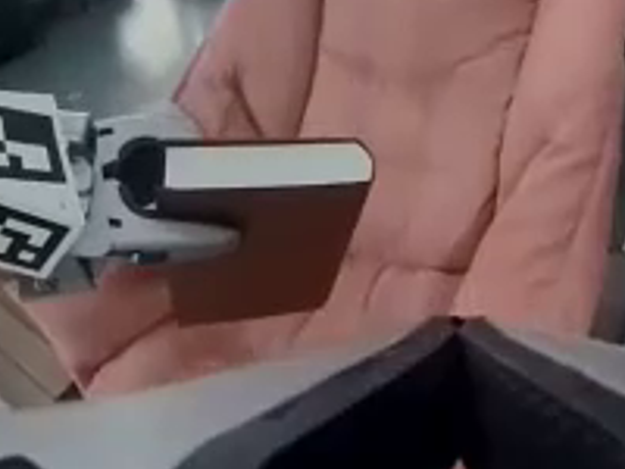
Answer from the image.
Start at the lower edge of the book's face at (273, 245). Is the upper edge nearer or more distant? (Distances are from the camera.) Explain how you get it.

Normal (right, down, forward): (0.19, 0.83, -0.53)
Result: Nearer.

